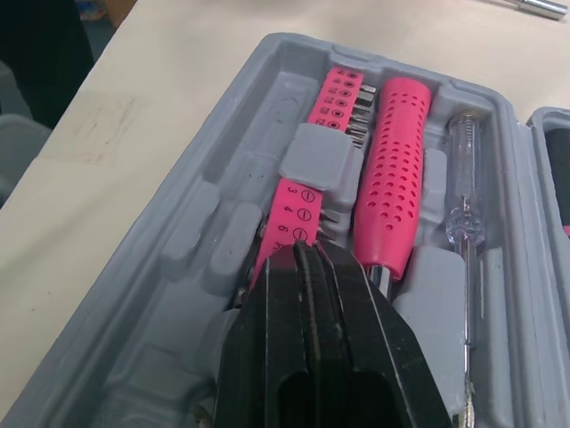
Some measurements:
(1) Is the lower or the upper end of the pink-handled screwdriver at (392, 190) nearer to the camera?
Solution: The lower end.
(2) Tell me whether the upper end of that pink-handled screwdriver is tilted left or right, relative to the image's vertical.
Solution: Right.
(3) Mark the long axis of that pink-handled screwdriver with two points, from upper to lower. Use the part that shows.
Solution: (410, 78) and (375, 295)
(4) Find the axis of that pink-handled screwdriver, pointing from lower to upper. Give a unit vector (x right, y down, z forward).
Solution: [0.28, -0.80, 0.53]
